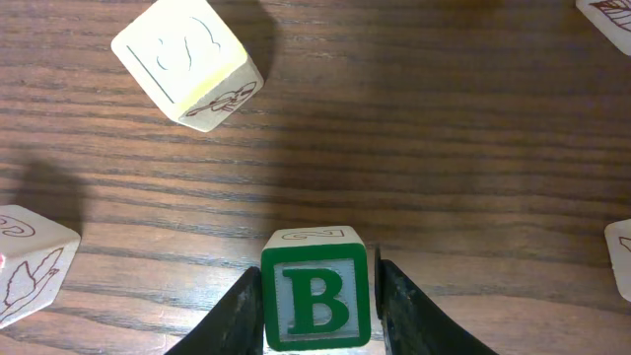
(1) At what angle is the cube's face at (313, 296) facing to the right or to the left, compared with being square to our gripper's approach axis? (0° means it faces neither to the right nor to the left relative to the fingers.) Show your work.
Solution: Normal (right, down, forward): (0.02, -0.05, -1.00)
Fingers: (0.00, -0.42, 0.91)
Result: right by 1 degree
